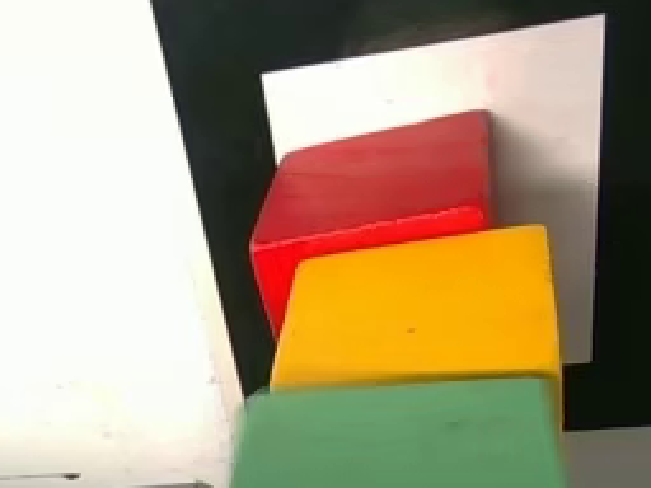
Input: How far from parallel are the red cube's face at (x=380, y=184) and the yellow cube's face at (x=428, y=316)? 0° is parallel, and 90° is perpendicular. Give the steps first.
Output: Normal (right, down, forward): (-0.22, -0.88, -0.41)
Other normal: (-0.19, -0.88, -0.44)
Result: 2°.
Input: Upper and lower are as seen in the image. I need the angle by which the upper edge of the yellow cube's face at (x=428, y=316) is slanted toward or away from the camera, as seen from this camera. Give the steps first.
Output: Normal (right, down, forward): (-0.19, -0.88, -0.44)
Result: 59° away from the camera.
